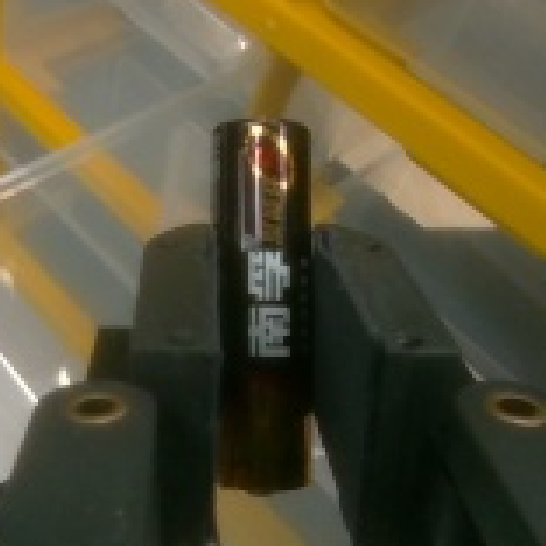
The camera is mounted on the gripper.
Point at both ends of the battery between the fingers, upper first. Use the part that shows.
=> (260,120) and (271,491)
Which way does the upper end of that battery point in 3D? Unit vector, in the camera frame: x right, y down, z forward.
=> [-0.03, -1.00, -0.01]
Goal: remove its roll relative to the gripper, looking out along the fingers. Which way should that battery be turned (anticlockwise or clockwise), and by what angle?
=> turn it 2° clockwise
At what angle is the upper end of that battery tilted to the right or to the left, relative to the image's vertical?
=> 2° to the left
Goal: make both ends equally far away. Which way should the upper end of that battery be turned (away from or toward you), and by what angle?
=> turn it 3° away from me
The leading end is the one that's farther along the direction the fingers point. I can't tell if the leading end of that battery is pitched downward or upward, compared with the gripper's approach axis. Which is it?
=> upward
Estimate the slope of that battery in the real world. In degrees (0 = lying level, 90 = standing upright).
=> 38°
